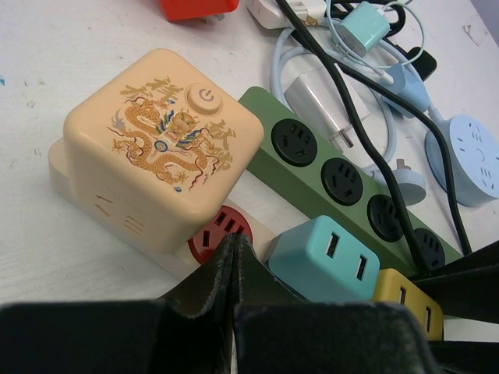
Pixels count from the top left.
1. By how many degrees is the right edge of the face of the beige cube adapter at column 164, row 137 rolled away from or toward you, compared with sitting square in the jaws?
Away by 23 degrees
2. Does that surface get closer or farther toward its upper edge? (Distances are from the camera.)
Farther
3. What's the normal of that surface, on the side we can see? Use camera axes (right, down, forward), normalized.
x=0.40, y=-0.31, z=-0.86
